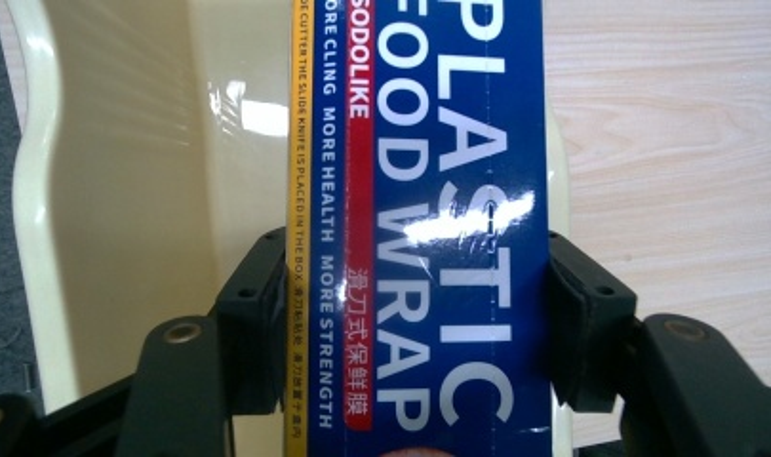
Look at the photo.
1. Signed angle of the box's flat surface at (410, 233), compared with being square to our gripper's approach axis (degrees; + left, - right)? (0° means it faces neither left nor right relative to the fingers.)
-3
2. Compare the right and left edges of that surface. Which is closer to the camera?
left
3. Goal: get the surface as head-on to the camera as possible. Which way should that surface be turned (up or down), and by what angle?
turn it down by 5°
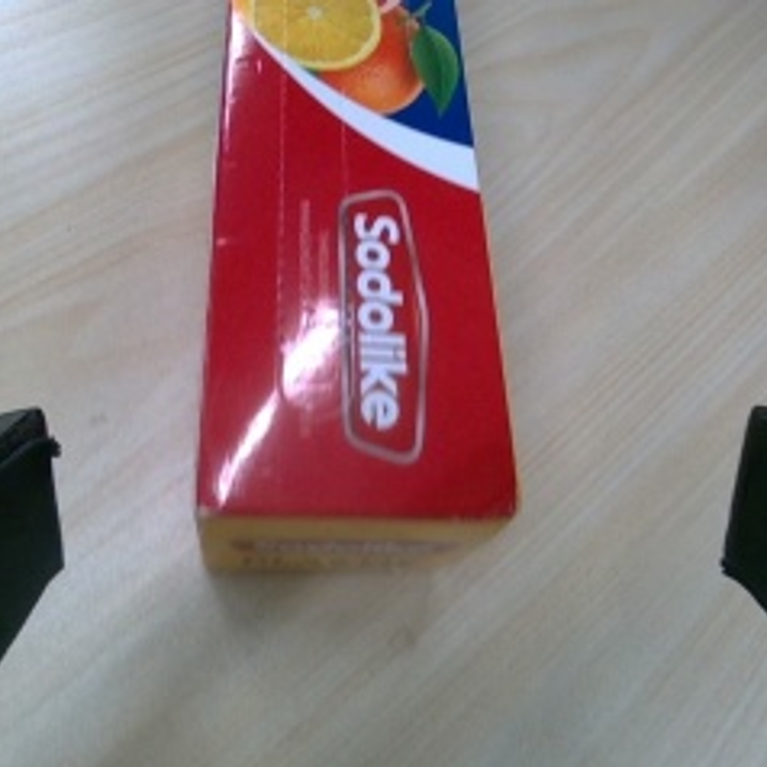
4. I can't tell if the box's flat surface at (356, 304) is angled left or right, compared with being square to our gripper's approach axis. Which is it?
right
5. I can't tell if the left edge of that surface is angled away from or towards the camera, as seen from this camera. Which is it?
towards
